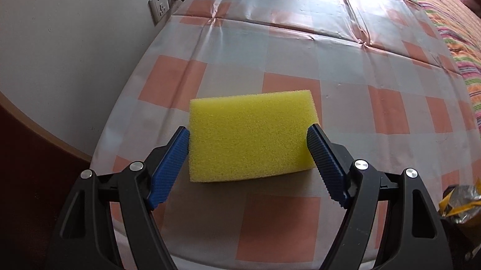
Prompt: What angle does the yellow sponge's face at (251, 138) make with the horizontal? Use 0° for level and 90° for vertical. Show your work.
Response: Normal (right, down, forward): x=0.00, y=-0.21, z=-0.98
Up: x=0.00, y=-0.32, z=-0.95
Result: 6 deg

